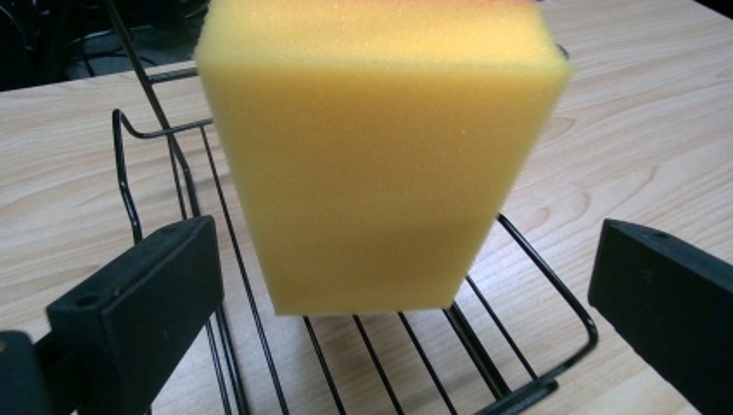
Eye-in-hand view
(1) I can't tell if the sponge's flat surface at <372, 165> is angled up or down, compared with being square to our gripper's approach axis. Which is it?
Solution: down
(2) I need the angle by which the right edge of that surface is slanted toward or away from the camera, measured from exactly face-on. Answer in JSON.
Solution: {"direction": "away", "degrees": 5}
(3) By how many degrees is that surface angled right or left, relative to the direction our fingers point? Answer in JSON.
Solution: {"direction": "right", "degrees": 4}
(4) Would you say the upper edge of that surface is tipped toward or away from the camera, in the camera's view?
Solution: toward
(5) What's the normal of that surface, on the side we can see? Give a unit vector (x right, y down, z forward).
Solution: (0.05, 0.77, -0.64)
